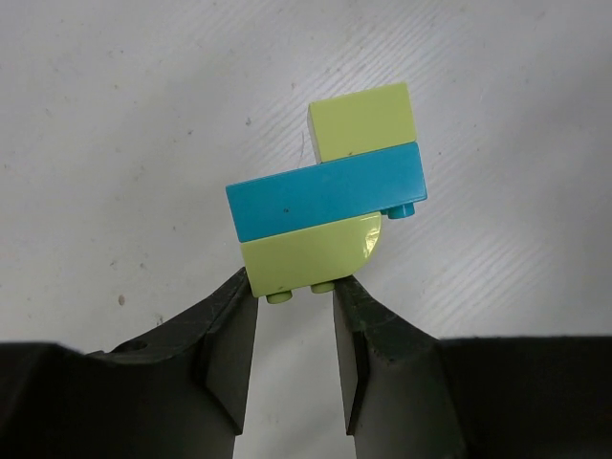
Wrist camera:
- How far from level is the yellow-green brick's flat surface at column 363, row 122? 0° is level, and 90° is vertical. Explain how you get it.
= Normal (right, down, forward): (-0.02, 0.07, -1.00)
Up: (-0.08, 0.00, -1.00)
Result: 6°
